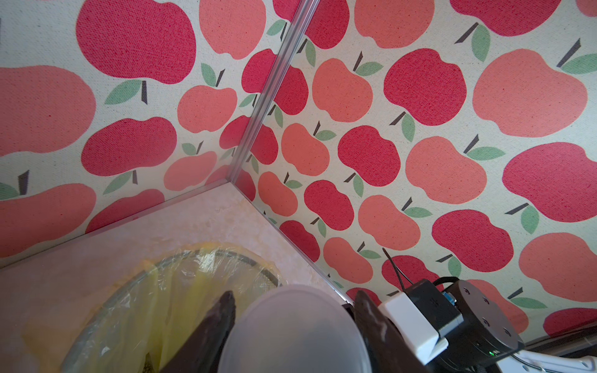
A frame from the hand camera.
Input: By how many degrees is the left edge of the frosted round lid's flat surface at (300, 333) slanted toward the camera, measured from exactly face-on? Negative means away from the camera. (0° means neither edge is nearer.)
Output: 4
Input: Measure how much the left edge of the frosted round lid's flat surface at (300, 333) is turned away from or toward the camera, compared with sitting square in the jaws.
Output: toward the camera by 3°
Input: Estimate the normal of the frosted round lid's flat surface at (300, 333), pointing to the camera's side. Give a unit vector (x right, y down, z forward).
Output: [0.06, -0.48, -0.88]
